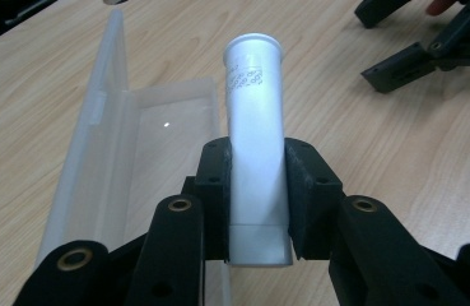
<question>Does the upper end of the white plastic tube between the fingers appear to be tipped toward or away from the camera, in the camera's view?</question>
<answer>Away</answer>
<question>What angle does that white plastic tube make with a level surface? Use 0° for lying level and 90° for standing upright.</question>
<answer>14 degrees</answer>
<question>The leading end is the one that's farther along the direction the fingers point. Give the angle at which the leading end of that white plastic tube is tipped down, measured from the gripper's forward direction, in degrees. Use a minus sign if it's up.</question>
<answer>-54</answer>
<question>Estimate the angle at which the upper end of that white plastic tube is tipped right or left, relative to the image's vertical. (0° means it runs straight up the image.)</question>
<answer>1 degree left</answer>
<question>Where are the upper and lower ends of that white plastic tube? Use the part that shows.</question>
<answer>(253, 33) and (257, 266)</answer>
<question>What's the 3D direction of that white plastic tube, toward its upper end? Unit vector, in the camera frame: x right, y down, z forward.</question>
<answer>x=0.01, y=-0.95, z=0.32</answer>
